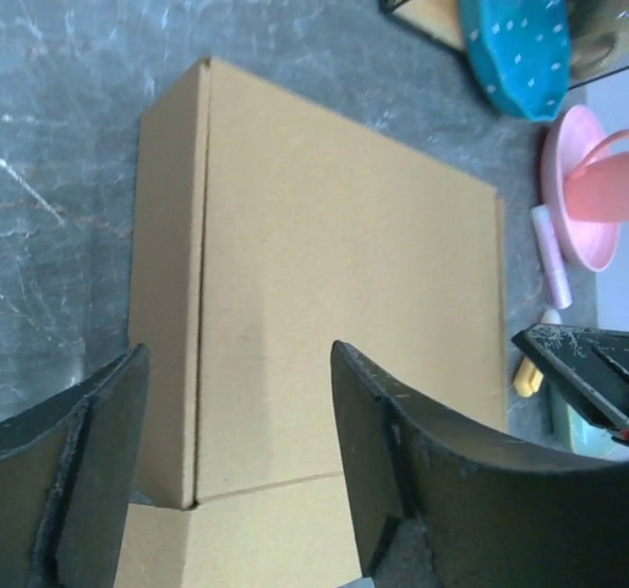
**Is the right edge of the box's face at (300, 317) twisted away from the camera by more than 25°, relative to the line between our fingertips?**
Yes

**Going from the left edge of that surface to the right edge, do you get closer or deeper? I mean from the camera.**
Deeper

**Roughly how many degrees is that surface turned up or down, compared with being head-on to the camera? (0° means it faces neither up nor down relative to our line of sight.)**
3° up

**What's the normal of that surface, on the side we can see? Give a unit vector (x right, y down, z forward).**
x=0.71, y=-0.07, z=-0.70

